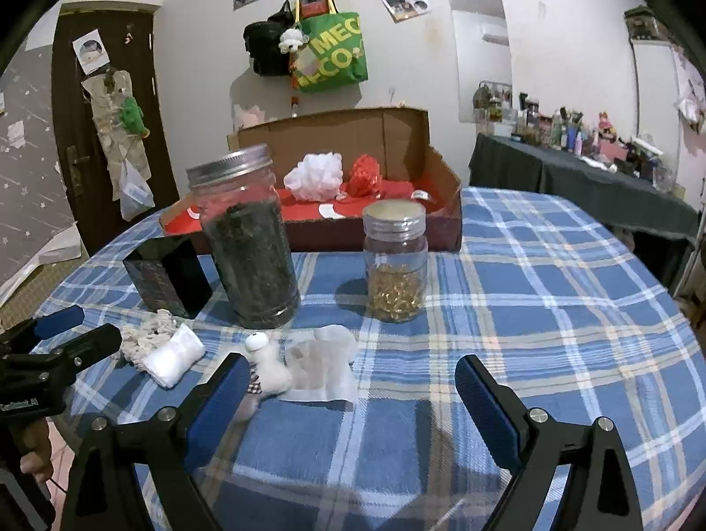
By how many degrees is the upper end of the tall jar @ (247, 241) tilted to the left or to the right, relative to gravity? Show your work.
Ends: upper (226, 152); lower (274, 328)
Axis, lower to upper (right, down, forward): x=-0.07, y=-0.85, z=-0.52
Up: x=-0.09, y=-0.84, z=-0.54
Result: right by 1°

